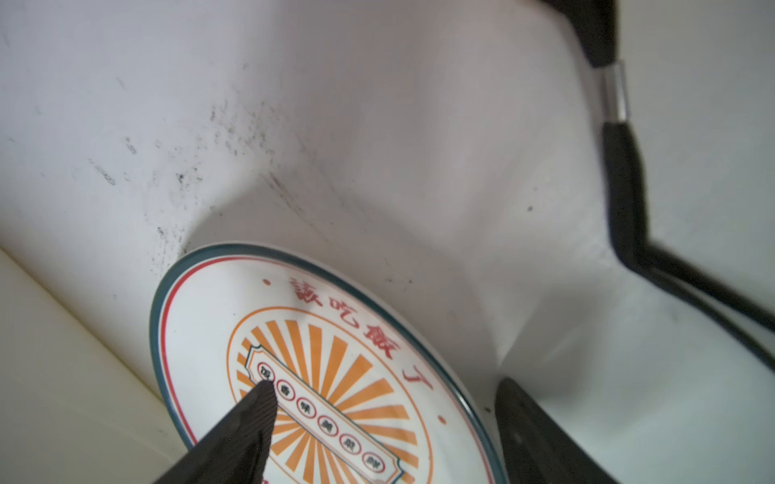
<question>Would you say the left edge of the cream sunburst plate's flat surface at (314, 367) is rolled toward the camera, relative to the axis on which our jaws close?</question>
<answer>No.</answer>
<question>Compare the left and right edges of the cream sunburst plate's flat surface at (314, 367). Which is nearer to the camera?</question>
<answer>The right edge.</answer>
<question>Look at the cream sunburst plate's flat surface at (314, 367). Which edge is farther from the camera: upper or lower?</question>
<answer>The lower edge.</answer>
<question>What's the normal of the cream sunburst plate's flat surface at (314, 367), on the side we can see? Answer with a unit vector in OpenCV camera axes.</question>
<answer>x=-0.32, y=0.31, z=-0.90</answer>
